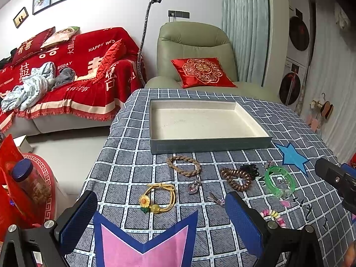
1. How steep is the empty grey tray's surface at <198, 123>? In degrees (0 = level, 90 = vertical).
1°
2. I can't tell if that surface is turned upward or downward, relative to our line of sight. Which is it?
upward
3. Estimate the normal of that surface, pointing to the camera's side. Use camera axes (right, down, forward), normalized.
x=0.07, y=-0.82, z=-0.56
